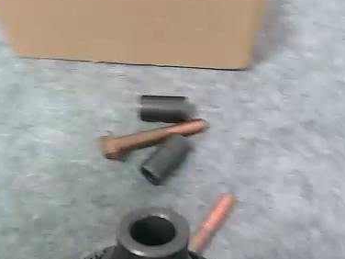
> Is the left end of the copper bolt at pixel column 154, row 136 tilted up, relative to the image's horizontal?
no
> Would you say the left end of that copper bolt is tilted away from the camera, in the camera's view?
no
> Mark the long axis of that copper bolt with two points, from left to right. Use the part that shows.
column 102, row 150 and column 206, row 121
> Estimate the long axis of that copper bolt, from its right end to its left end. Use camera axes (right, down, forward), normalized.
[-0.93, 0.26, -0.25]
